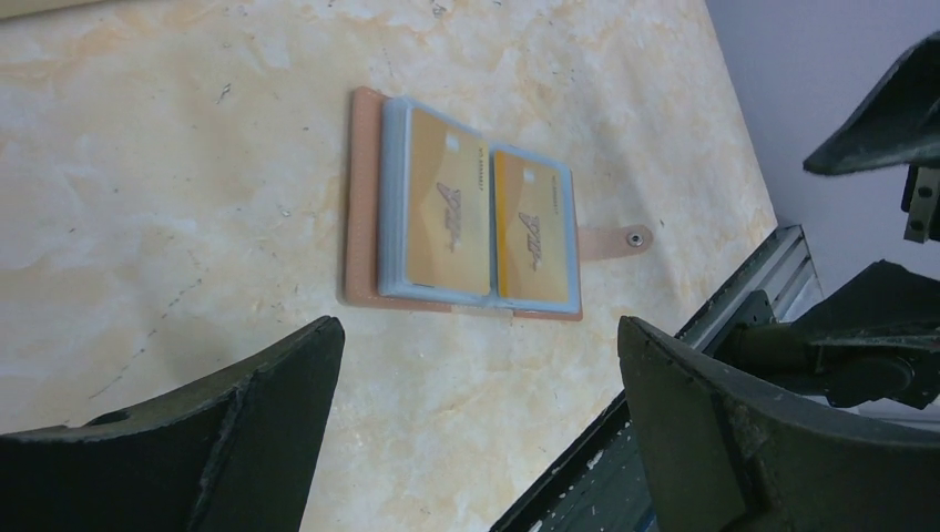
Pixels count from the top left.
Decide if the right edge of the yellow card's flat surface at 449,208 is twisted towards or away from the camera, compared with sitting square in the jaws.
away
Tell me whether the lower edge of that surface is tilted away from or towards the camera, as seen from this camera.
towards
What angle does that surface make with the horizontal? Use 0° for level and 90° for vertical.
6 degrees
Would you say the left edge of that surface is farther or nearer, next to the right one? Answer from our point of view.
nearer
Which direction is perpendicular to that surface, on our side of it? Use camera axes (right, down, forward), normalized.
x=0.70, y=-0.16, z=-0.69
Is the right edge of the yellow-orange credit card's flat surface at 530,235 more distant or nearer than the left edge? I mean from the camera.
more distant
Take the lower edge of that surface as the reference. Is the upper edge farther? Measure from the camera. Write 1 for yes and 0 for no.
1
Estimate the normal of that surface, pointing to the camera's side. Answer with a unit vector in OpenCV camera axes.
x=0.59, y=-0.18, z=-0.78
